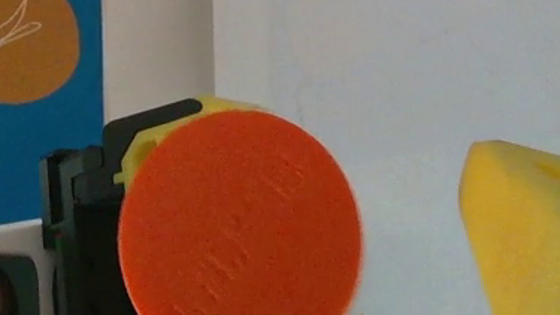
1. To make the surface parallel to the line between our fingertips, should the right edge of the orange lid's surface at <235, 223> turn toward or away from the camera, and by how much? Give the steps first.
Normal (right, down, forward): x=0.09, y=-0.15, z=-0.98
Line between the fingertips: x=0.99, y=-0.01, z=0.12
Result: Turn it 1 deg away from the camera.
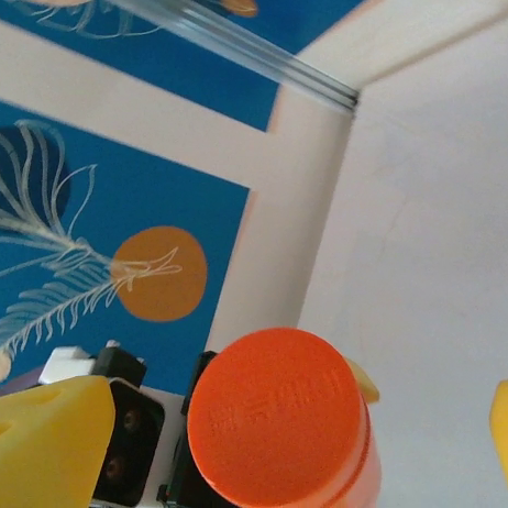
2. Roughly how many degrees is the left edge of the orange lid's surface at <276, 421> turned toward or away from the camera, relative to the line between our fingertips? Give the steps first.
Normal (right, down, forward): x=-0.20, y=-0.57, z=-0.80
Line between the fingertips: x=0.99, y=0.01, z=-0.10
Result: 7 deg away.
